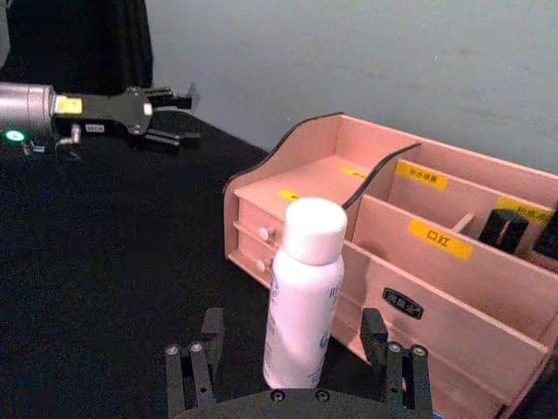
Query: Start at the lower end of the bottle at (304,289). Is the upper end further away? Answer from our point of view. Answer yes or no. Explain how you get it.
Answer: Ends: upper (320,198); lower (286,391)
Axis, lower to upper (right, down, forward): (0.10, -0.89, -0.44)
Result: no
